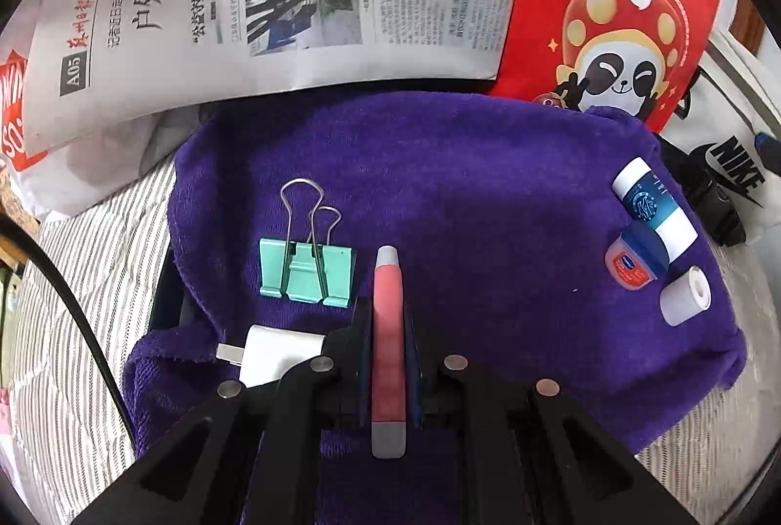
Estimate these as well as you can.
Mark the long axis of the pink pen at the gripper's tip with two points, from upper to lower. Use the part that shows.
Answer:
[388, 245] and [390, 458]
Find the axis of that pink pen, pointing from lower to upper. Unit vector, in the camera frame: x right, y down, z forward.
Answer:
x=-0.02, y=-0.85, z=0.52
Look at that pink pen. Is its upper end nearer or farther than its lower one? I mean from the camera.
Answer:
Farther
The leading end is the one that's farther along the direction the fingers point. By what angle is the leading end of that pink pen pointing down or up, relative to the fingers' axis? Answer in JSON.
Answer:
{"direction": "up", "degrees": 37}
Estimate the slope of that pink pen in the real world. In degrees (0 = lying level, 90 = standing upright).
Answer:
5°
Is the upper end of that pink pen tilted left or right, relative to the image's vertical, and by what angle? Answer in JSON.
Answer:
{"direction": "left", "degrees": 1}
